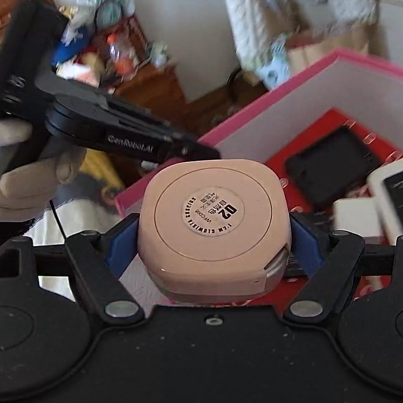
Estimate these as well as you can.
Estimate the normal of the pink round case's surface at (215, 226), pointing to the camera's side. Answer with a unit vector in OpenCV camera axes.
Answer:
[-0.11, -0.47, -0.87]
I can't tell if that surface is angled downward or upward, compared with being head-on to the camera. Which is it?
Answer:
Up.
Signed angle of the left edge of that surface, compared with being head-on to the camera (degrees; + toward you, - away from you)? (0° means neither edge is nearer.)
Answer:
-5
